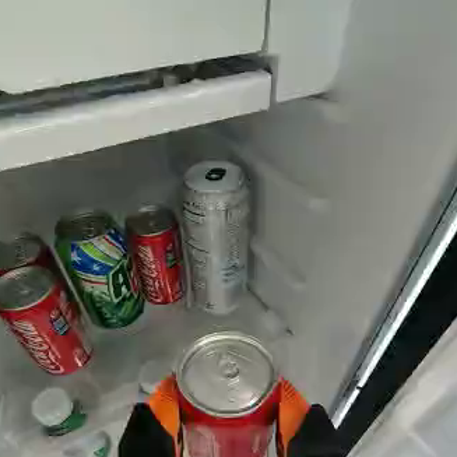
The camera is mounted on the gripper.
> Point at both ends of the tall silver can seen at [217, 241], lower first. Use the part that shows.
[217, 313] and [217, 161]
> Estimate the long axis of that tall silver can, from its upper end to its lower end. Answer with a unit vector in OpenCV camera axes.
x=-0.02, y=0.88, z=0.48
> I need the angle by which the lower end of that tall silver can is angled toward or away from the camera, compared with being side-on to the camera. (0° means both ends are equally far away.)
away from the camera by 32 degrees
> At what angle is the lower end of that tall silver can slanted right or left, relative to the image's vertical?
0 degrees
